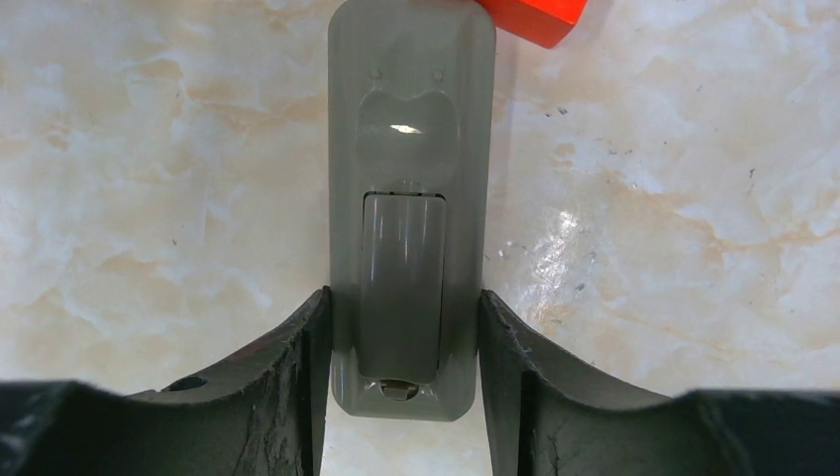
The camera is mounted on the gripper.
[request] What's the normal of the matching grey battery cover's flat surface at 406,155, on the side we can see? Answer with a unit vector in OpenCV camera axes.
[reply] x=-0.01, y=0.12, z=-0.99
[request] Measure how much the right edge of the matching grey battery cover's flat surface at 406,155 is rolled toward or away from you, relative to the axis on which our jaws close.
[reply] 1 deg toward
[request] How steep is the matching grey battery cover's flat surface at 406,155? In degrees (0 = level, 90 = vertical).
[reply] 3 deg
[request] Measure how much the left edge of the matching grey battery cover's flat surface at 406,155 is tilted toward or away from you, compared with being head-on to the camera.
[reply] 2 deg away
